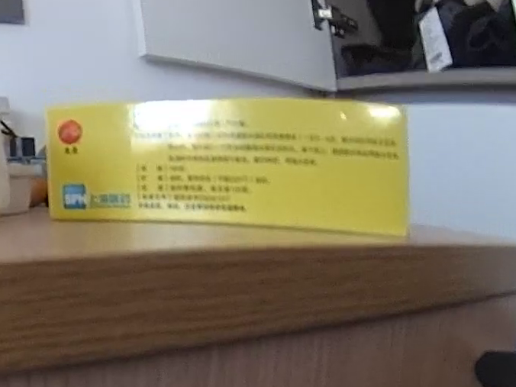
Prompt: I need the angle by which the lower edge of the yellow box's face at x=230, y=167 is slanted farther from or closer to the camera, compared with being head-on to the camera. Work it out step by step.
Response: Normal (right, down, forward): x=-0.07, y=0.00, z=-1.00
Result: 2 degrees closer

